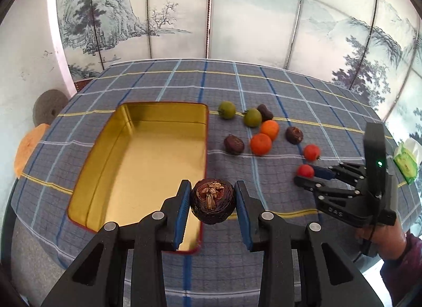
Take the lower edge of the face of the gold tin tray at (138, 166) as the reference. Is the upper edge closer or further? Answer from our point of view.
Further.

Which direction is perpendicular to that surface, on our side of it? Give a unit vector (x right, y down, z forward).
(0.07, -0.54, -0.84)

